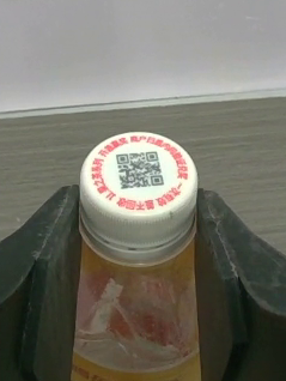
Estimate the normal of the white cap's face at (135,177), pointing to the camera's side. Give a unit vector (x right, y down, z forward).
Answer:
x=-0.02, y=-0.54, z=-0.84
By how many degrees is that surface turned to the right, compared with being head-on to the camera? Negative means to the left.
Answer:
-2
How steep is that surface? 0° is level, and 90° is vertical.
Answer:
6 degrees
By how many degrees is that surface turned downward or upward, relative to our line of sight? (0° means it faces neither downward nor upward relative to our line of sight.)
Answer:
34 degrees up
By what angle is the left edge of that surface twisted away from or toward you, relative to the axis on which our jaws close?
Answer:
2 degrees away
